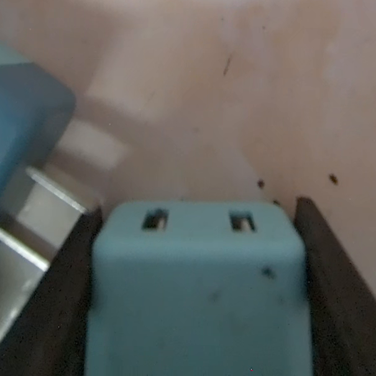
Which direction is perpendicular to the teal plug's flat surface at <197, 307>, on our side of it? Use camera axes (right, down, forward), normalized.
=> (-0.01, 0.26, -0.97)
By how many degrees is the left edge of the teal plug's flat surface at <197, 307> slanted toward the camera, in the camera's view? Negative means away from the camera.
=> 1
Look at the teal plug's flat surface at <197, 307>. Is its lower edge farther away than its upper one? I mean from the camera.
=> yes
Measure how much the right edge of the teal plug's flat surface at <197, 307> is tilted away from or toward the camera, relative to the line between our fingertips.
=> 1° toward the camera
